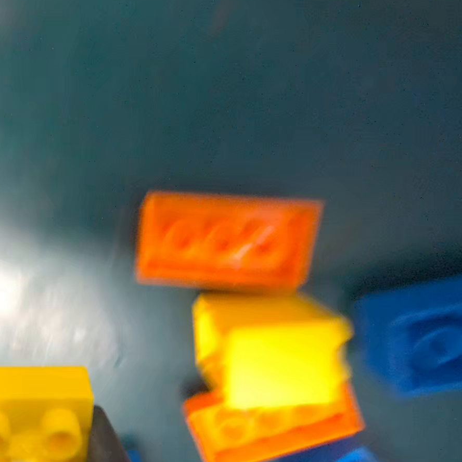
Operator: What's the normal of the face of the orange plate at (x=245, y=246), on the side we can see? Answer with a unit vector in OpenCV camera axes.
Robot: [0.44, 0.14, -0.89]
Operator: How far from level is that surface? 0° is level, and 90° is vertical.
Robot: 3 degrees
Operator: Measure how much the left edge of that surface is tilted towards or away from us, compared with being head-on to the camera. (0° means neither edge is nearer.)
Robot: 28 degrees towards
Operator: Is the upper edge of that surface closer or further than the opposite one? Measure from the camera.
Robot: Closer
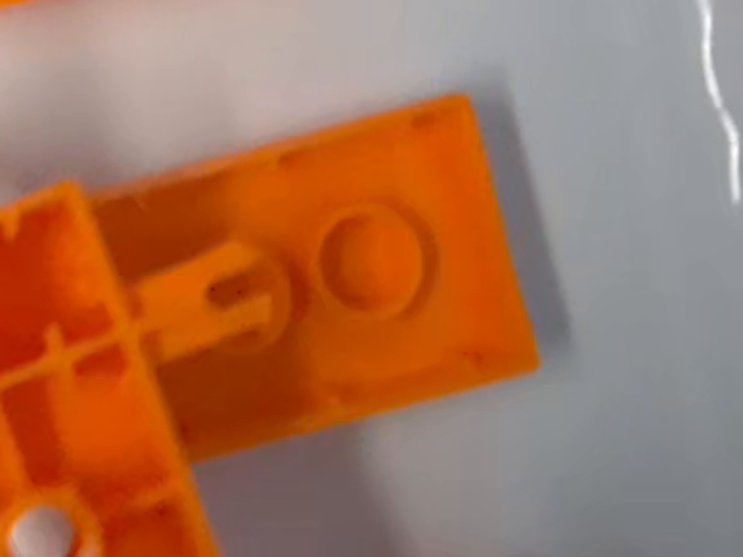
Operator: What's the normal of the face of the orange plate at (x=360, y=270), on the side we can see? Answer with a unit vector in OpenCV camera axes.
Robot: [0.36, 0.05, -0.93]
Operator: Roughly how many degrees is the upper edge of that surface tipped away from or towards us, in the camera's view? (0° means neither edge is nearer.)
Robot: 3 degrees towards
